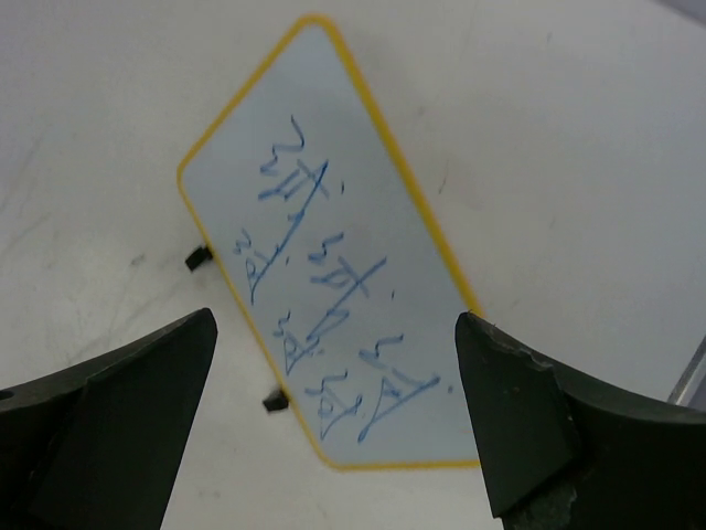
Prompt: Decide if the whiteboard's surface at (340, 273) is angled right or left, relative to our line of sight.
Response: Left

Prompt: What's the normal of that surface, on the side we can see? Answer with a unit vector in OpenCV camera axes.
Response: x=-0.60, y=0.30, z=-0.74

